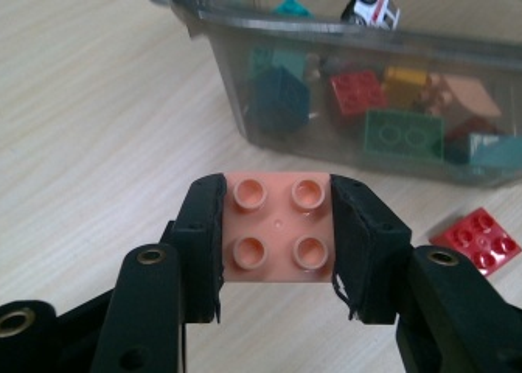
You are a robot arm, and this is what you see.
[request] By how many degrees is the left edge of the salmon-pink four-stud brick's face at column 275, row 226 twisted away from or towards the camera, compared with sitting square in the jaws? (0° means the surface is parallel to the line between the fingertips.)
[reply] 2 degrees away from the camera.
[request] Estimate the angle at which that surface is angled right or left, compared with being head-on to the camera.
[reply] 3 degrees right.
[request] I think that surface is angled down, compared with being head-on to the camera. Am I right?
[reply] Nope.
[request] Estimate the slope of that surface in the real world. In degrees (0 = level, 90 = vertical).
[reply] 2 degrees.
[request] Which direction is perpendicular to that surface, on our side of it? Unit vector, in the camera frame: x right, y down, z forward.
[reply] [0.01, -0.34, -0.94]
